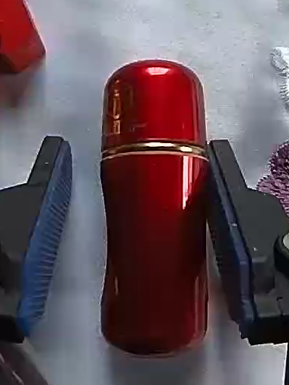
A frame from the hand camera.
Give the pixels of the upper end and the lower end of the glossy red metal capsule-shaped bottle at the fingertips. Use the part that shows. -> <153, 60> and <154, 356>
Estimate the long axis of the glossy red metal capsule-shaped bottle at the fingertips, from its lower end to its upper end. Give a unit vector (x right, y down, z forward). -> x=0.00, y=-1.00, z=0.07
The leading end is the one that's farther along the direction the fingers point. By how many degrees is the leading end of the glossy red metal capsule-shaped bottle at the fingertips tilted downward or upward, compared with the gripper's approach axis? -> up by 52 deg
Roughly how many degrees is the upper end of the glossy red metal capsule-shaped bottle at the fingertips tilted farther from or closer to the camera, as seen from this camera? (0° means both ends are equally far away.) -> farther by 2 deg
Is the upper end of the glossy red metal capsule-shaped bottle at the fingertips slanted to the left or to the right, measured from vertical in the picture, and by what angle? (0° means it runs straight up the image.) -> 0 deg
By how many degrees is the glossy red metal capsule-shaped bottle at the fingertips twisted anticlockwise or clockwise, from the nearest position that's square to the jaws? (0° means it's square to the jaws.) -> 0 deg
